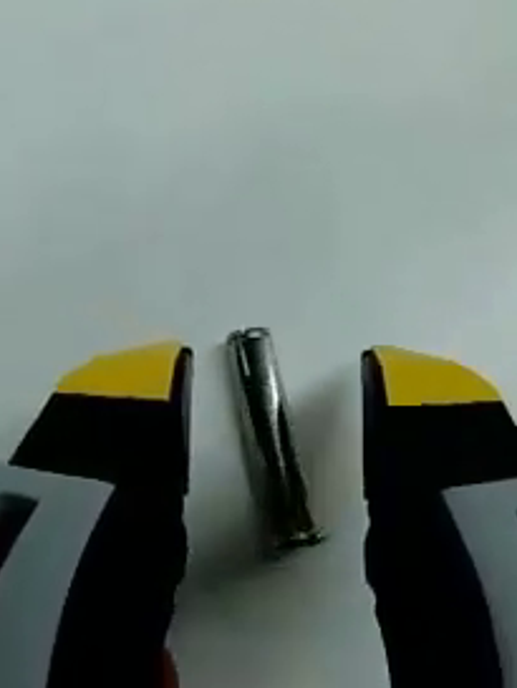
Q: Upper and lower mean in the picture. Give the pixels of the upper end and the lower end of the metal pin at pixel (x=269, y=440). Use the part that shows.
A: (x=247, y=329) and (x=293, y=549)
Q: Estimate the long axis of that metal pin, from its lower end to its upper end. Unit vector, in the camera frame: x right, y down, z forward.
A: (-0.17, -0.96, 0.23)
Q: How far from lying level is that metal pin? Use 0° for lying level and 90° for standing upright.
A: 2°
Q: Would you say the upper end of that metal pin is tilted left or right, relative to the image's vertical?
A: left
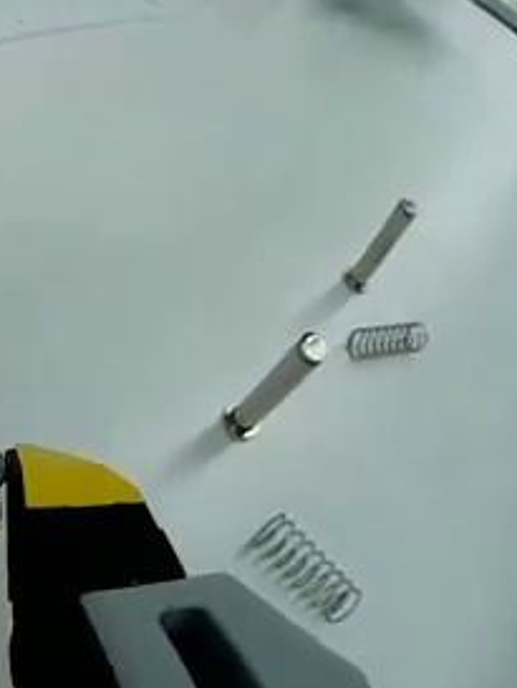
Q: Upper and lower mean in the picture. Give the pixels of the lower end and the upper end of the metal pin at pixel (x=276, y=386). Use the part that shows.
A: (x=229, y=431) and (x=320, y=338)
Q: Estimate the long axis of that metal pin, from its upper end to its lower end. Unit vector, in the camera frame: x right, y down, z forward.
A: (-0.44, 0.53, 0.72)
